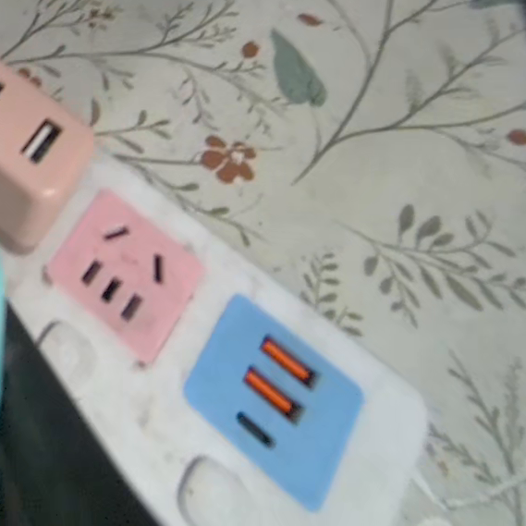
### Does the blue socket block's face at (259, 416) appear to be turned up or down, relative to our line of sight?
Up

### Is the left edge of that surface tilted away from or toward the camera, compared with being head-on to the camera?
Toward

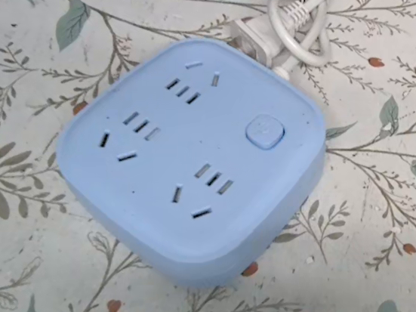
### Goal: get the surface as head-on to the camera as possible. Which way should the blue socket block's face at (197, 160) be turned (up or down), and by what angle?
Turn it 33° down

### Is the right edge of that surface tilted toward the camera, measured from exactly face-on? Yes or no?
Yes

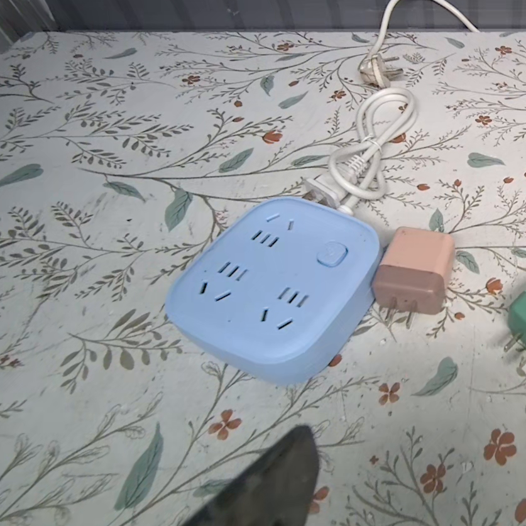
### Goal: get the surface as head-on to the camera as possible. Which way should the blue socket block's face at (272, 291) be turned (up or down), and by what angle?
Turn it 36° down

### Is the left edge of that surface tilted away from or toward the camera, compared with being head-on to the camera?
Away

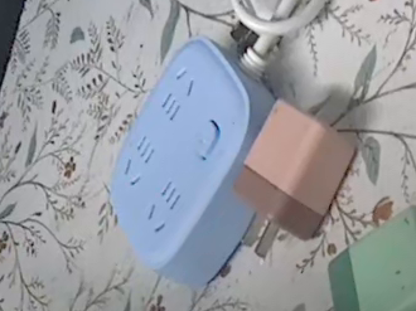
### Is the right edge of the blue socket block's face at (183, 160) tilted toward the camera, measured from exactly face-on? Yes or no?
Yes

